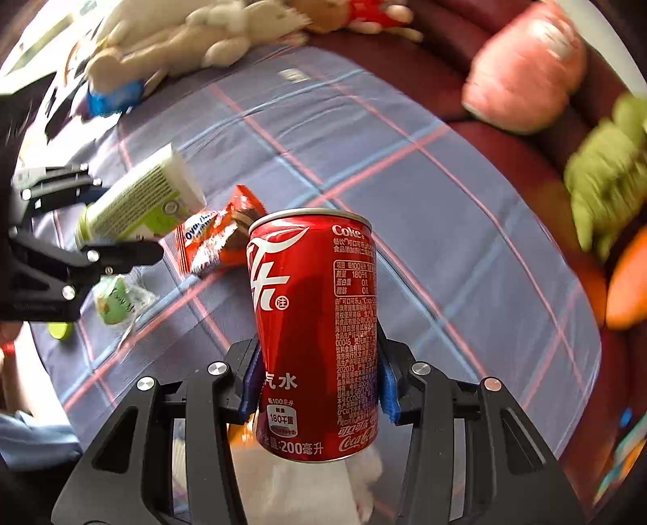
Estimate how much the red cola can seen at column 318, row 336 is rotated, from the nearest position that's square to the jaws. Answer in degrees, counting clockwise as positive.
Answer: -1
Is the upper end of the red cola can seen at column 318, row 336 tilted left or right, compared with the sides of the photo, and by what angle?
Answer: Left by 1°.
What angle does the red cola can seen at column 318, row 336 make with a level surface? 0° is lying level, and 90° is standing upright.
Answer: 11°.
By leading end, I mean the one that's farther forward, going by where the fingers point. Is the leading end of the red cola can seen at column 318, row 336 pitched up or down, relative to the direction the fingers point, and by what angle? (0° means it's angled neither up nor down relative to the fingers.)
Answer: Up by 67°.
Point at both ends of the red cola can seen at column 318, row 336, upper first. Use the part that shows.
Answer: column 315, row 208 and column 321, row 461
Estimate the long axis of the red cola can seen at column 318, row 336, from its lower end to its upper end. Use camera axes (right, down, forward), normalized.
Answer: (-0.02, -0.99, 0.13)
